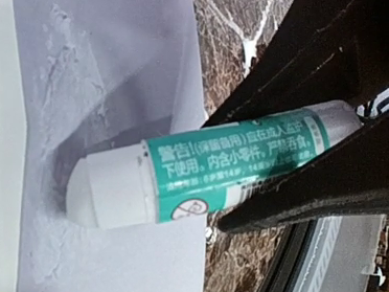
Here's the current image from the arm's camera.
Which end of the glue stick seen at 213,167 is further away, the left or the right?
The right end

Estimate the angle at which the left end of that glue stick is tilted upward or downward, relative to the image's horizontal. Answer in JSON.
{"direction": "down", "degrees": 18}

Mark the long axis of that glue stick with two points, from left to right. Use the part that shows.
66,208 and 358,116

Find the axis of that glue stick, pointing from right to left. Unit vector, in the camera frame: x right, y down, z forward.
x=-0.93, y=0.27, z=-0.25

